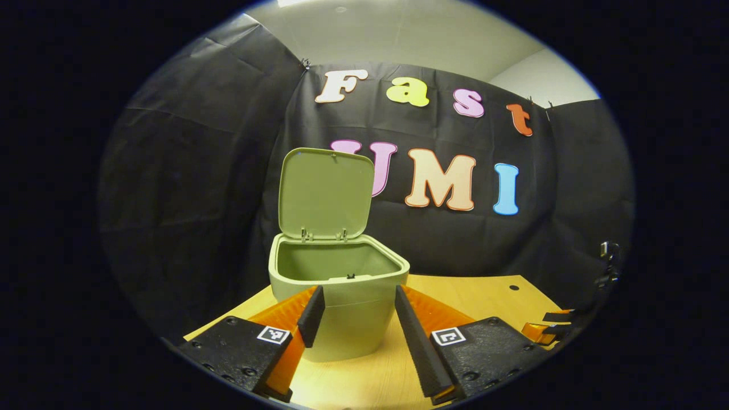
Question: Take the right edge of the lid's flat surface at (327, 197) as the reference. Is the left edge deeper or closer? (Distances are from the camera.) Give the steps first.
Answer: Normal (right, down, forward): [0.37, 0.21, -0.90]
Result: closer

